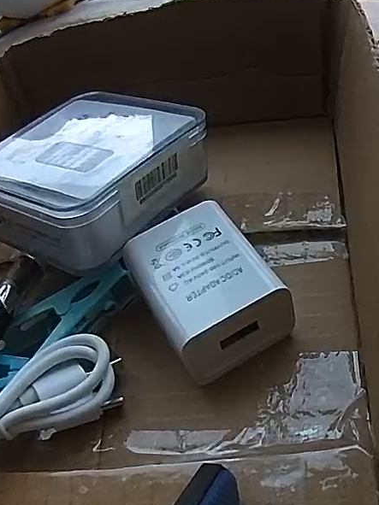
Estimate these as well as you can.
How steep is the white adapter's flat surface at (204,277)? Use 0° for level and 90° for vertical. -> 2°
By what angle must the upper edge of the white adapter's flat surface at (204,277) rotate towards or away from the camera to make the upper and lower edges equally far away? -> turn it towards the camera by 42°
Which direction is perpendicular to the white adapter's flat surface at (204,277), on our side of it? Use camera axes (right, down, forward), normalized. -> x=-0.24, y=-0.69, z=-0.69
